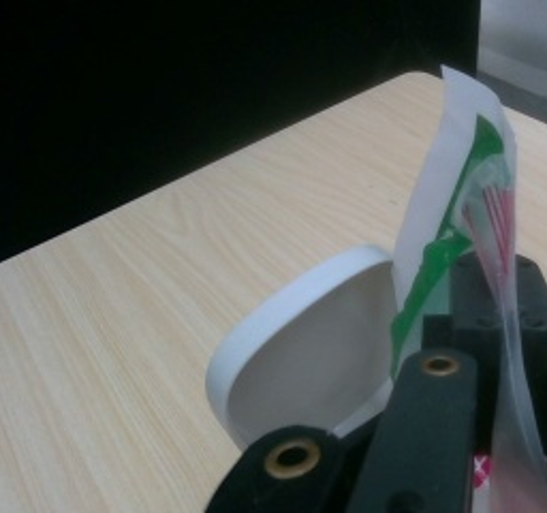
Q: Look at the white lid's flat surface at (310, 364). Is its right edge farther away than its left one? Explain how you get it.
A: Normal (right, down, forward): x=0.56, y=0.47, z=-0.68
Result: Yep
